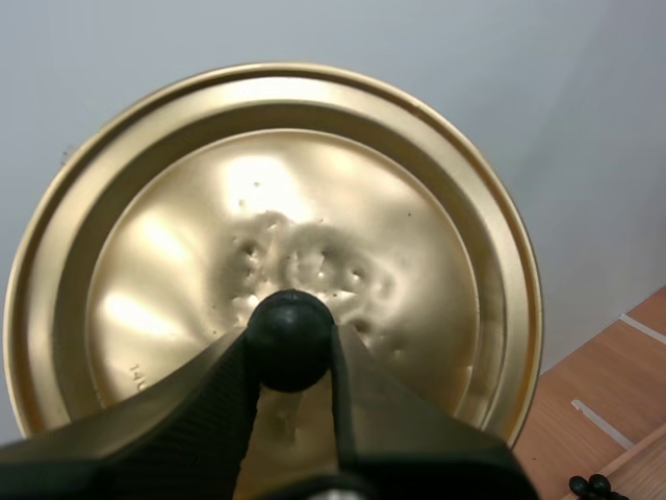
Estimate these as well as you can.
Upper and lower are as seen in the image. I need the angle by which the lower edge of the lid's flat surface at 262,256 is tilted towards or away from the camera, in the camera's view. towards by 5 degrees
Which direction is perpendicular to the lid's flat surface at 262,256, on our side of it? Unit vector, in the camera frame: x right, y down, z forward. x=0.06, y=-0.10, z=-0.99
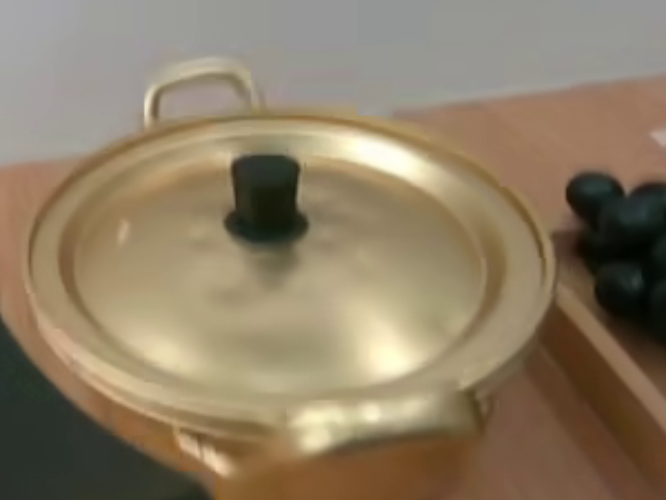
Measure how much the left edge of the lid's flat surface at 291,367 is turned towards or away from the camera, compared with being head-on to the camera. 0 degrees
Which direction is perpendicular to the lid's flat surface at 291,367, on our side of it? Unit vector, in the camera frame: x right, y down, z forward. x=0.02, y=-0.80, z=-0.60
